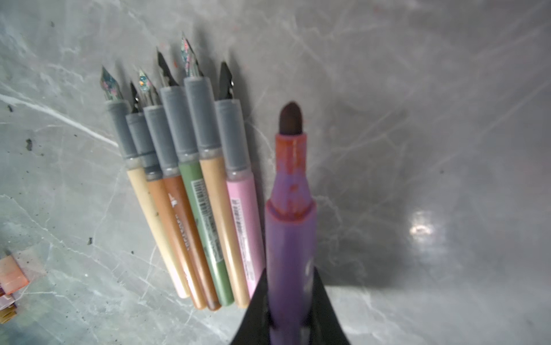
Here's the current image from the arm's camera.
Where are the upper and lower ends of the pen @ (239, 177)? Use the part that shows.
(220, 62) and (260, 294)

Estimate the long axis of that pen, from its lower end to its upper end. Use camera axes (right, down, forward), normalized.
[-0.13, -0.95, -0.29]

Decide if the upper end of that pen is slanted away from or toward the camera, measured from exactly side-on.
Toward

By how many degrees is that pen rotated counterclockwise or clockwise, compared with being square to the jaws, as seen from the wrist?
6 degrees counterclockwise

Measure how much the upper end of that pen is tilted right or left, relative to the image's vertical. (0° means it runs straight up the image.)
10 degrees left

